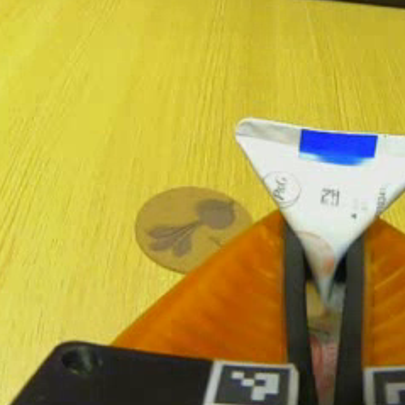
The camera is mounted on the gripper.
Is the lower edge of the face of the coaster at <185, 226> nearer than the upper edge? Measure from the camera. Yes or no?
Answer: Yes
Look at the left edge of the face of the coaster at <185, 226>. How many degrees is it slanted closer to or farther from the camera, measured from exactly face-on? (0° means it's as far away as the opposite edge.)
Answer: Closer to the camera by 2 degrees
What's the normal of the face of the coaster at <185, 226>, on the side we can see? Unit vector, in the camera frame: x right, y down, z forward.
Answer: (0.06, -0.60, -0.80)
